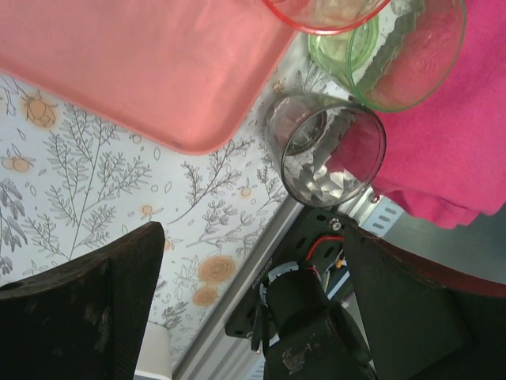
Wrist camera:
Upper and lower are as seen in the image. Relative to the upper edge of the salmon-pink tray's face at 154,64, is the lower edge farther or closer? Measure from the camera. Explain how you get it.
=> Normal (right, down, forward): x=0.25, y=0.49, z=-0.83
Result: Farther
